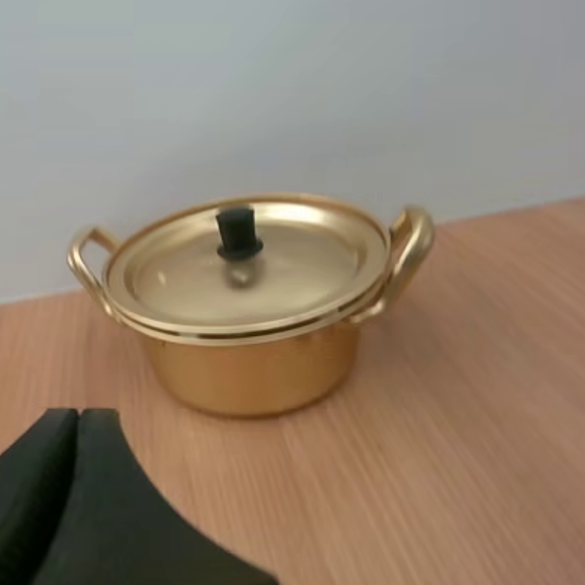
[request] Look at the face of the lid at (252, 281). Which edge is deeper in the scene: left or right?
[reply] Left.
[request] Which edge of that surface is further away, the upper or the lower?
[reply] Upper.
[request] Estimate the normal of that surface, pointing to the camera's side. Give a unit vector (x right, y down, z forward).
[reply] (-0.08, -0.85, -0.52)
